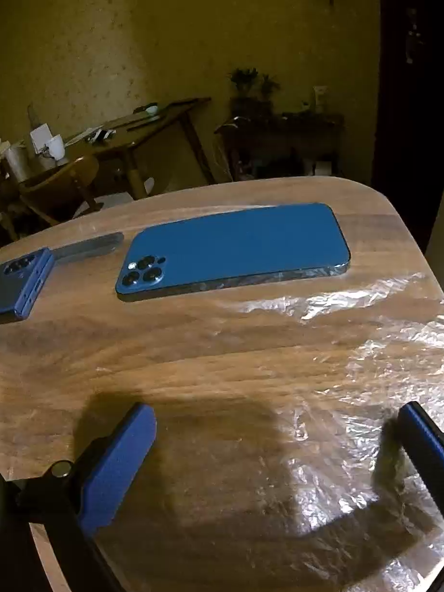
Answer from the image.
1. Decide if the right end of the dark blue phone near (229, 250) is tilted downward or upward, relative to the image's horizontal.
up
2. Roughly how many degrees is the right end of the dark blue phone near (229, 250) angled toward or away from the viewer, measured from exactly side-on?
6 degrees toward
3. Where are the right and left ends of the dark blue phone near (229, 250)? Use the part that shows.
(347, 233) and (113, 275)
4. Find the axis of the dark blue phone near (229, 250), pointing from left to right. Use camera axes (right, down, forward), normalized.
[0.98, -0.17, -0.13]
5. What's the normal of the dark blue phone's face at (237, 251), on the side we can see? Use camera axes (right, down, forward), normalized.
[-0.21, -0.66, -0.72]
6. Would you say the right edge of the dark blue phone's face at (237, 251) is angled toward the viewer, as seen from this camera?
yes
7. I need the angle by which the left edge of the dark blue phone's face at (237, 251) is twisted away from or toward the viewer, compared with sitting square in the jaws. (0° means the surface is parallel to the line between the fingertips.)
4 degrees away
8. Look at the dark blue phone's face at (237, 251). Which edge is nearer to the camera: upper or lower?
lower
